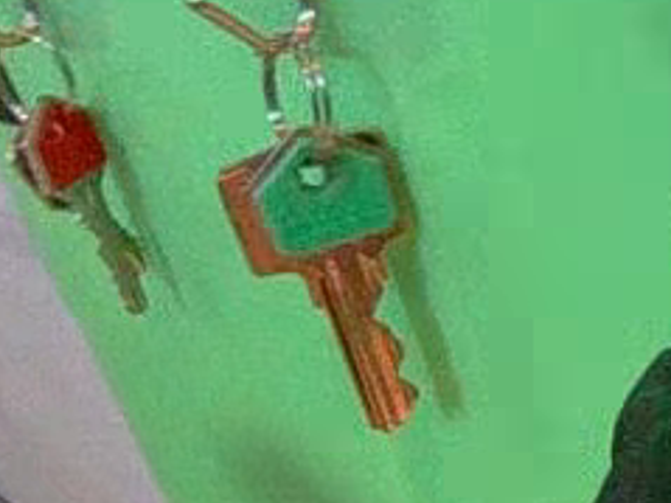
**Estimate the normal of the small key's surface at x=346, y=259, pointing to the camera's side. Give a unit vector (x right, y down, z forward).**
(0.15, 0.36, -0.92)

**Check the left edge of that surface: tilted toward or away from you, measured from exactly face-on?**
Toward

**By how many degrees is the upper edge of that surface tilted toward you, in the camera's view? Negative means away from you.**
22

